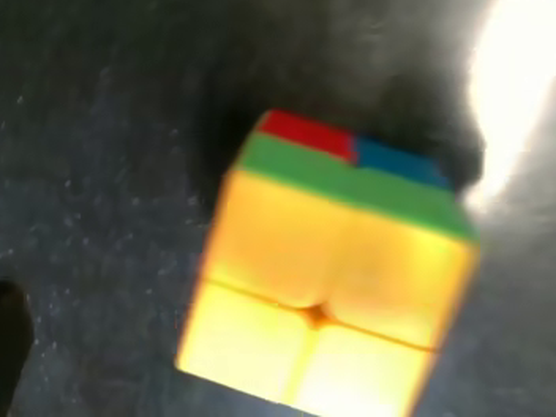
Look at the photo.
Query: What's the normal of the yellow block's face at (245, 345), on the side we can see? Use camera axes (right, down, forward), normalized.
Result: [-0.12, 0.36, -0.92]
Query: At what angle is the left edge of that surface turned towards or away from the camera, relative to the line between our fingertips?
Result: away by 6°
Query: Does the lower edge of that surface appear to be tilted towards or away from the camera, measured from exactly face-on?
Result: away
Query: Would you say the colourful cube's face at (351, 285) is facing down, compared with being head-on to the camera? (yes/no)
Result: yes
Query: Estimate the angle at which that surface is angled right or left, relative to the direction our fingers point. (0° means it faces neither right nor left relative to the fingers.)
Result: left by 6°
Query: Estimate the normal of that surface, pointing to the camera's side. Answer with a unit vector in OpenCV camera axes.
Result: [-0.11, 0.37, -0.92]
